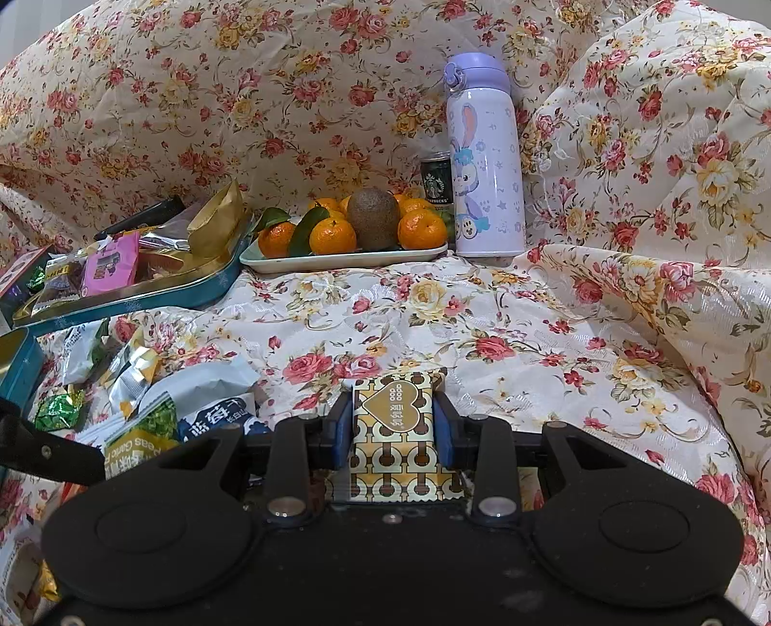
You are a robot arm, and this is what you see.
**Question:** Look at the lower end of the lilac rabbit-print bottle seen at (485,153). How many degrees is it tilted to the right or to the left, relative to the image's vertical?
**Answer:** 5 deg to the right

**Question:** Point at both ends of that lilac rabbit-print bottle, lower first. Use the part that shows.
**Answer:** (491,256) and (473,52)

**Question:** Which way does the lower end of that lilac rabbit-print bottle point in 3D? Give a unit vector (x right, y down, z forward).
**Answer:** [0.06, 0.98, 0.19]

